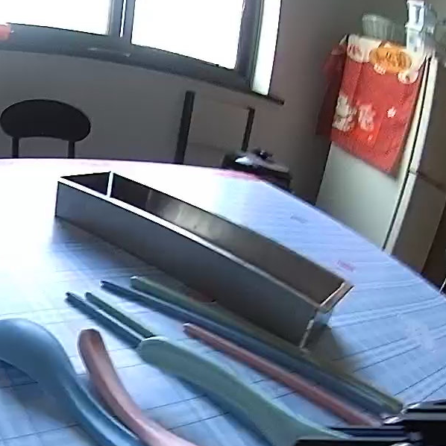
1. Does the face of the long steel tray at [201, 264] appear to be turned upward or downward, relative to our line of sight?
downward
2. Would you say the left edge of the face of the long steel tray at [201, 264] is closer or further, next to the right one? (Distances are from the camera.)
further
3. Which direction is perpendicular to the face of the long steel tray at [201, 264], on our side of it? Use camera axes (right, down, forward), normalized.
(-0.50, 0.24, -0.83)
